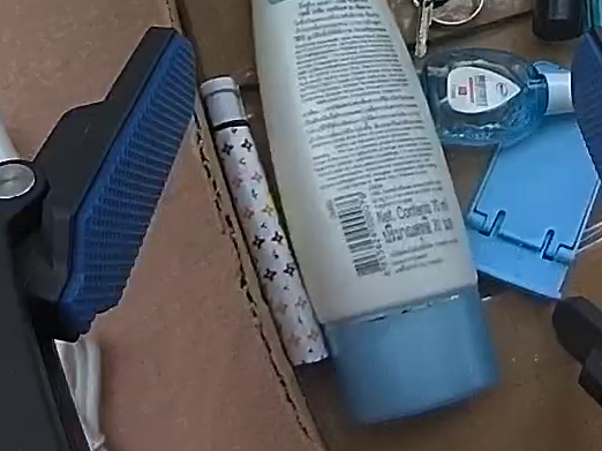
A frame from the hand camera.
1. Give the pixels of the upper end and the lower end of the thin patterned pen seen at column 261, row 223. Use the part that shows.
column 216, row 77 and column 312, row 365
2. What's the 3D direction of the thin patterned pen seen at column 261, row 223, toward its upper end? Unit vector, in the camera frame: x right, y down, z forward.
x=-0.30, y=-0.95, z=0.07
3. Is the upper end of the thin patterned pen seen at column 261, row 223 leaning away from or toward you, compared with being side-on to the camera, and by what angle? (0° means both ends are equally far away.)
away by 5 deg
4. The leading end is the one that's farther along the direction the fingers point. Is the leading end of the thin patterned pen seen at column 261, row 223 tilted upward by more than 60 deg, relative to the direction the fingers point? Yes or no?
no
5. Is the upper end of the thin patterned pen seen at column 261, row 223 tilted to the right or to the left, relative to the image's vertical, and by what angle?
left by 18 deg
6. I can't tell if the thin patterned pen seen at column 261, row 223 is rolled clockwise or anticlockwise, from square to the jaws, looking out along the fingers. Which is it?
anticlockwise
